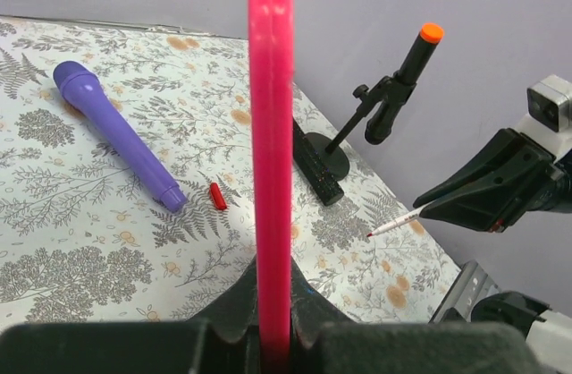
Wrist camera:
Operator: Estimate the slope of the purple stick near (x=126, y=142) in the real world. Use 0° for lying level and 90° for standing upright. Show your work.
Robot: Ends: upper (x=59, y=64); lower (x=181, y=207)
Axis, lower to upper (right, down, forward): [-0.66, -0.74, 0.12]
Up: [0.50, -0.62, -0.60]
Result: 3°.
